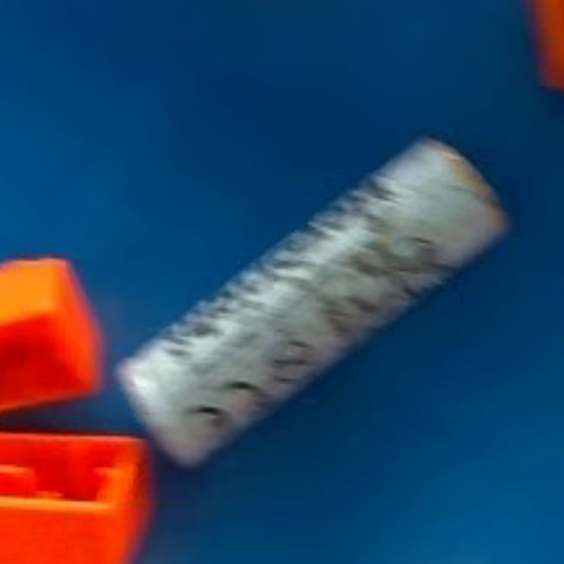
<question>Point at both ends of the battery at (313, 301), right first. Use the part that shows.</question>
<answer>(477, 173) and (147, 430)</answer>
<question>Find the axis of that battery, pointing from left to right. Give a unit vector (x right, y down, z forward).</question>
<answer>(0.79, -0.61, -0.03)</answer>
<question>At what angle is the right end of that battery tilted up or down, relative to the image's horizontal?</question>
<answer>up by 38 deg</answer>
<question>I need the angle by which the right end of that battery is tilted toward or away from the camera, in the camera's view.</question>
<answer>toward by 1 deg</answer>
